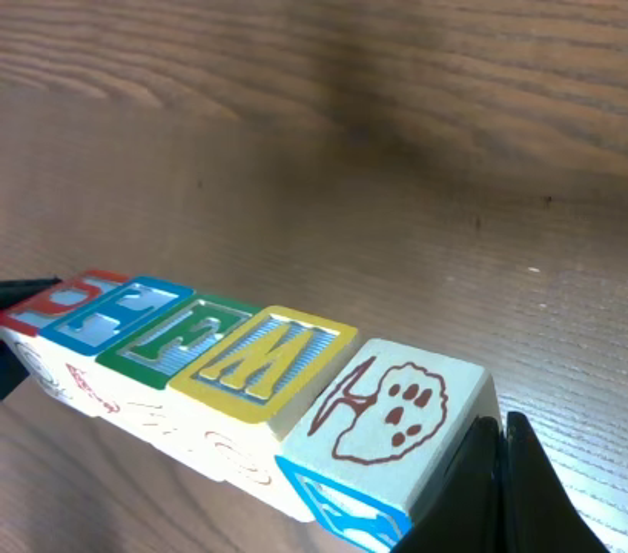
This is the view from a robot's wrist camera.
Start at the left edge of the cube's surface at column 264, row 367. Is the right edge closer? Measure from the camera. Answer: Yes
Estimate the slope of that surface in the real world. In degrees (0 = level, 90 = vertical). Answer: 50°
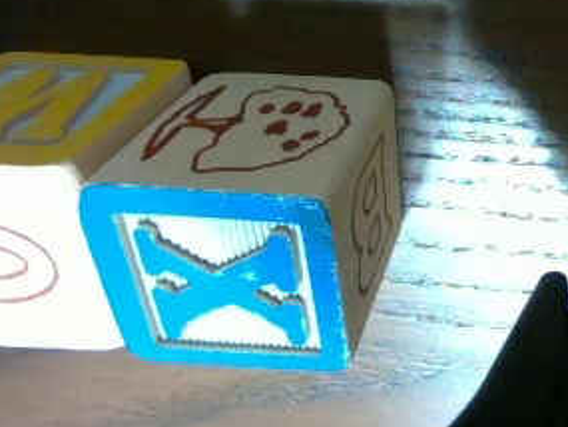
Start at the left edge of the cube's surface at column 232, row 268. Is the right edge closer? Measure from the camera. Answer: Yes
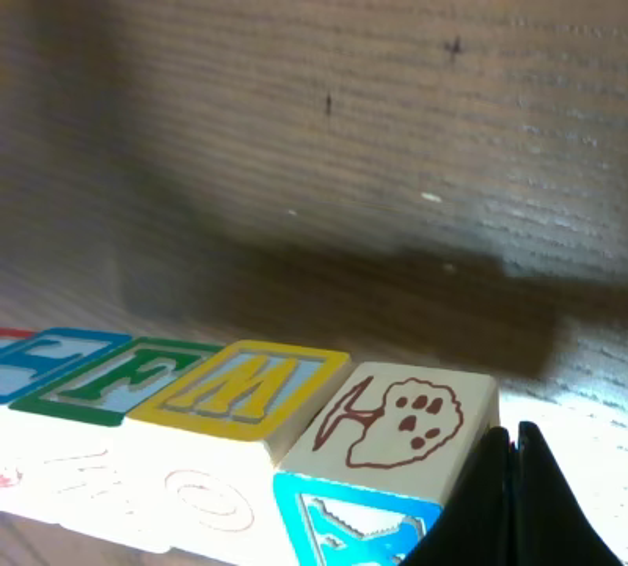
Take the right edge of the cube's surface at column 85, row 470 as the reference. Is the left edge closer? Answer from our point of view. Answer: No
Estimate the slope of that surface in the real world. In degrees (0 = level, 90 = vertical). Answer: 11°
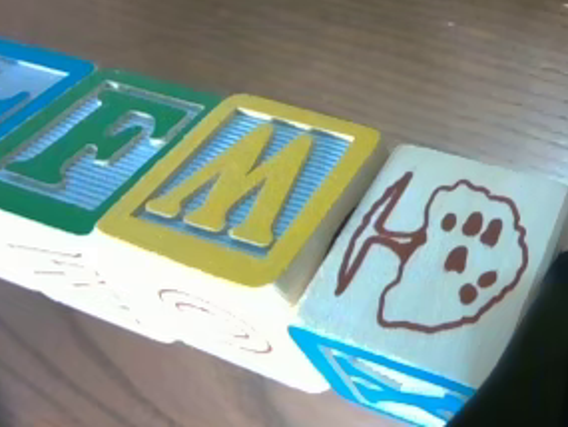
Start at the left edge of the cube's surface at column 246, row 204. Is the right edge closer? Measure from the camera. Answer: Yes
